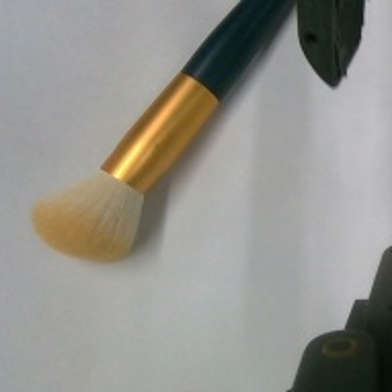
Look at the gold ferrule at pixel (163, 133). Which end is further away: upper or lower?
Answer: the upper end
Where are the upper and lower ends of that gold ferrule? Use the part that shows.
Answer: (203, 86) and (122, 181)
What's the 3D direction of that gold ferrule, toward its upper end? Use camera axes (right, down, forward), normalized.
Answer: [0.57, -0.81, 0.11]
